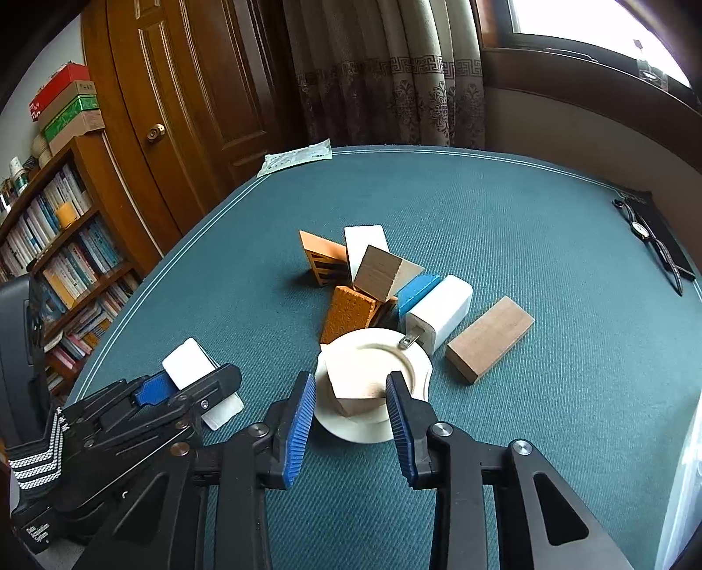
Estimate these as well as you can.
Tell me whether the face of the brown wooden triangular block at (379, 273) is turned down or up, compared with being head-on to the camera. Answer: Up.
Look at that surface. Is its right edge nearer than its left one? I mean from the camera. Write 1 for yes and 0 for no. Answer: 1
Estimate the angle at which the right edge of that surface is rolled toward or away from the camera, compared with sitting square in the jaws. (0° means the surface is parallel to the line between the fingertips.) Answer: Toward by 42°.
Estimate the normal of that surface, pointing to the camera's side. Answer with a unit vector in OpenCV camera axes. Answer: (-0.67, -0.13, -0.73)
